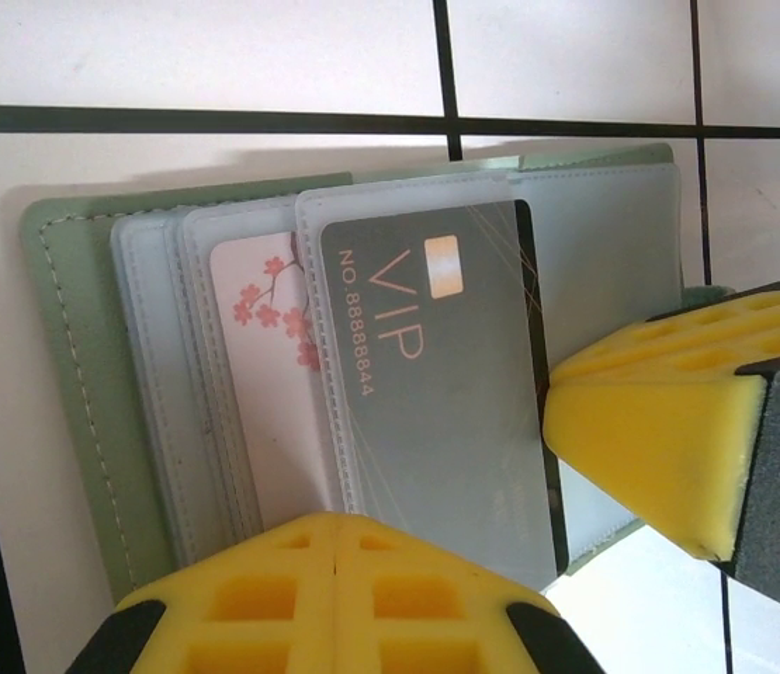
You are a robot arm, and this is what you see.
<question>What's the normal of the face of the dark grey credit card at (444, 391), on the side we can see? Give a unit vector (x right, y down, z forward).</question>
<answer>[0.61, 0.02, -0.79]</answer>
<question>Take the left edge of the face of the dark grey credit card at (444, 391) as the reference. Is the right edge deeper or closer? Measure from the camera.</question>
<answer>deeper</answer>
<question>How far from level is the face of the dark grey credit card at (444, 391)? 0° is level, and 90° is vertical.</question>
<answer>3°</answer>
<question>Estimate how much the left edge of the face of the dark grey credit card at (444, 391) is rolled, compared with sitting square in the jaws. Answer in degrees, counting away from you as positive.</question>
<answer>-32</answer>
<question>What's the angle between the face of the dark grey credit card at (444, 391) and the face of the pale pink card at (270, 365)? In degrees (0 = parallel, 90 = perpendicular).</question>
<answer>7°</answer>
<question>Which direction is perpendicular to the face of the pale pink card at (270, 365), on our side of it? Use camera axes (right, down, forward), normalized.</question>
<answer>[0.52, 0.02, -0.86]</answer>
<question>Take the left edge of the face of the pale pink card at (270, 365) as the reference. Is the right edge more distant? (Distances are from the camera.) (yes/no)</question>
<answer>yes</answer>
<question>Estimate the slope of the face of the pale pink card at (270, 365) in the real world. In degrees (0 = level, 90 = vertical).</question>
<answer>4°</answer>
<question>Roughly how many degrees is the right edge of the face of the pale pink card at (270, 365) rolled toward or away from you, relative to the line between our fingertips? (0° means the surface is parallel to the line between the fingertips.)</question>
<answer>away from me by 25°</answer>
